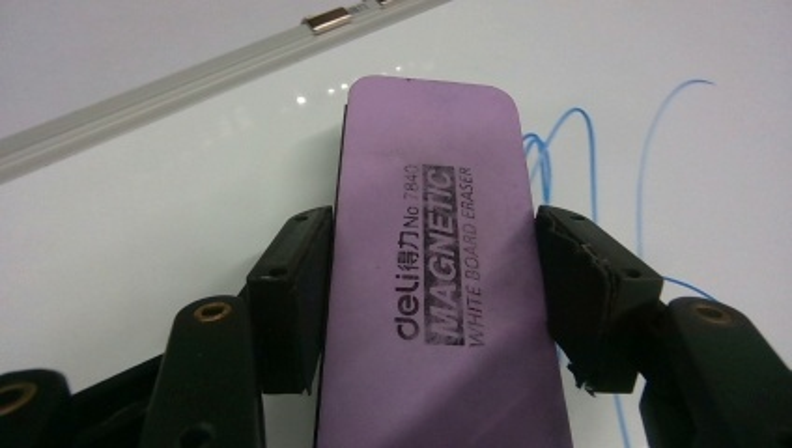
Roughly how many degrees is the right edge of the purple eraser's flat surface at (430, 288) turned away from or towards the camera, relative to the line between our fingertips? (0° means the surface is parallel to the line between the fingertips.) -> Away by 5°
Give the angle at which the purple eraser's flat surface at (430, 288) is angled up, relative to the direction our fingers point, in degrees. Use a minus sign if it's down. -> 44
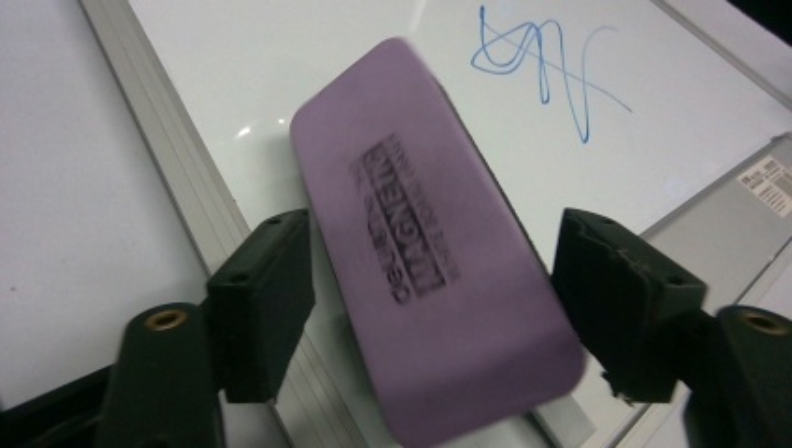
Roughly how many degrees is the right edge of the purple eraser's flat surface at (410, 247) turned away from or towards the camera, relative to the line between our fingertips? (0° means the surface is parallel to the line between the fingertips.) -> Towards by 27°
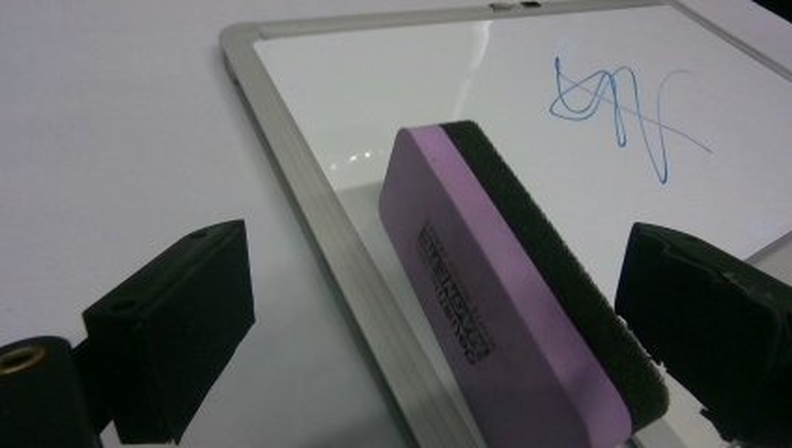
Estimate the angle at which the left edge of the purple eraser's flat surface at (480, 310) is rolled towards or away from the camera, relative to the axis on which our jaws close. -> Away by 62°
